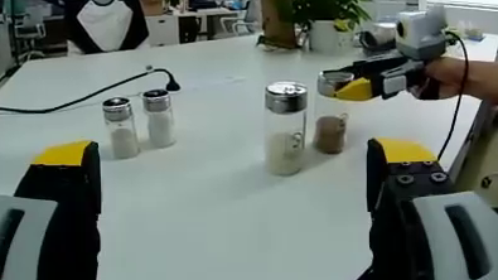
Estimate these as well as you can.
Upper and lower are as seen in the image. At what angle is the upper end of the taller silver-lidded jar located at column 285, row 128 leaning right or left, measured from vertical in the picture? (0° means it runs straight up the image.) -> Right by 4°
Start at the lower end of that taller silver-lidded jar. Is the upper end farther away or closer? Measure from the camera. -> Closer
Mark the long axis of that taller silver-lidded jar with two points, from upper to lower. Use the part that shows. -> column 288, row 81 and column 281, row 175
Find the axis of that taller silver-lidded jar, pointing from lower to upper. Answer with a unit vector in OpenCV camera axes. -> [0.01, -0.87, -0.49]
